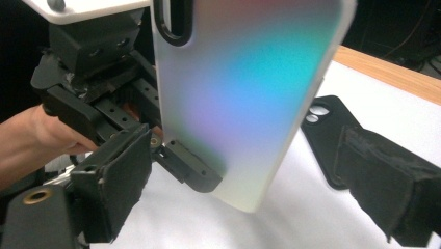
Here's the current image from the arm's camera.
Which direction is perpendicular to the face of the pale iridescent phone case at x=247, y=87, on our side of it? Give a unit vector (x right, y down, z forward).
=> [-0.49, 0.55, -0.68]
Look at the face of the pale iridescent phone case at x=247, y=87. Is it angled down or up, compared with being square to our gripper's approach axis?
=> Down
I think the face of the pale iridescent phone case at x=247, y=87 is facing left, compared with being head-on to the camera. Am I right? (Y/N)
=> Y
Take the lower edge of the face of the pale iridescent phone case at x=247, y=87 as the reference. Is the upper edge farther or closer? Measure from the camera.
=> Closer
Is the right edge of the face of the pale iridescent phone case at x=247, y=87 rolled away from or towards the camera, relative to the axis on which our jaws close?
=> Towards
